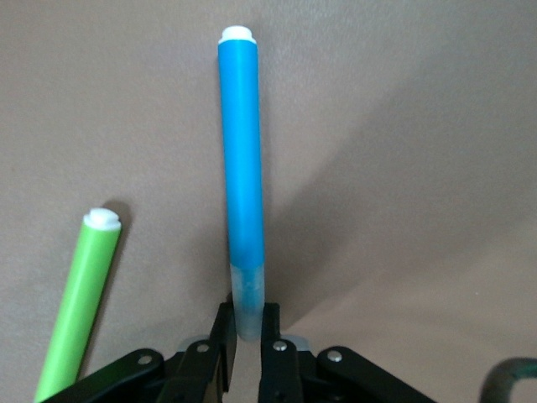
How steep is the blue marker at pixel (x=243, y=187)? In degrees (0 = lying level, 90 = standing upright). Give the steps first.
Ends: upper (x=236, y=26); lower (x=249, y=340)
Axis, lower to upper (right, down, forward): (-0.02, -0.97, -0.25)
Up: (0.06, 0.18, -0.98)
Result: 4°
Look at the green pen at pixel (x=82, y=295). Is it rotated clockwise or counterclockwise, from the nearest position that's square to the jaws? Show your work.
Ends: lower (x=52, y=401); upper (x=106, y=208)
Axis, upper to lower (right, down, forward): (-0.35, 0.92, 0.19)
Fingers: (0.00, -0.11, 0.99)
Result: clockwise
